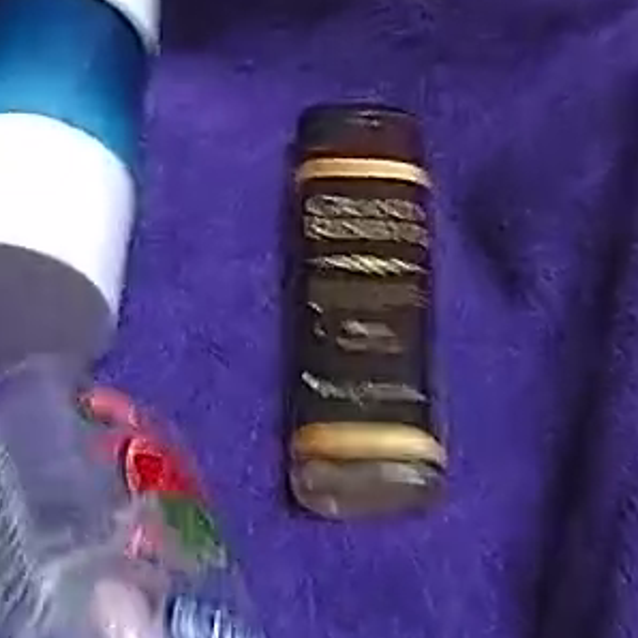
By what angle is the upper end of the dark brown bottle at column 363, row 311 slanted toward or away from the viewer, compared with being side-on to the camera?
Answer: 38 deg away from the viewer
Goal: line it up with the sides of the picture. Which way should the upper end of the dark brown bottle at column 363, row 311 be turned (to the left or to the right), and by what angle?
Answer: turn it 1 deg to the right
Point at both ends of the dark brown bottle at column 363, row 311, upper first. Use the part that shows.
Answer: column 358, row 105 and column 365, row 519
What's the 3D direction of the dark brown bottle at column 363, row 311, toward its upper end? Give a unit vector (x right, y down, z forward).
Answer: x=0.01, y=-0.80, z=0.60
